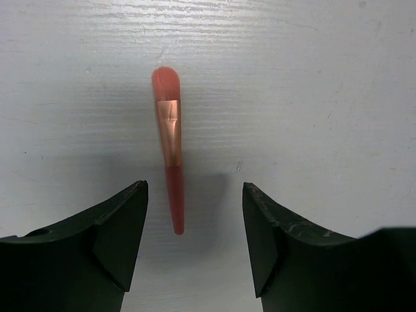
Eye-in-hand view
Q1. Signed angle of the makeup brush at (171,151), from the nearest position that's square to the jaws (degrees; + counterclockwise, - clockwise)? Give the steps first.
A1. Ends: upper (163,67); lower (179,234)
Axis, lower to upper (right, down, forward): x=-0.05, y=-0.95, z=-0.32
Fingers: x=0.00, y=-0.77, z=0.64
Result: 3

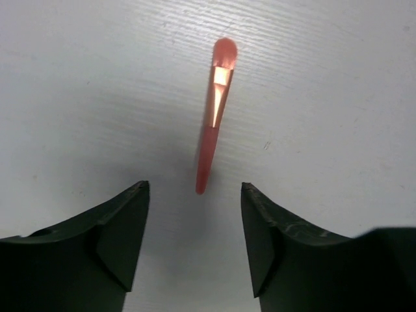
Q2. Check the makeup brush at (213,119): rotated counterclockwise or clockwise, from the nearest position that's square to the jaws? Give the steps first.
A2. Ends: upper (227,38); lower (200,194)
Axis, lower to upper (right, down, forward): x=0.17, y=-0.95, z=-0.25
Fingers: x=0.00, y=-0.77, z=0.64
Result: CW

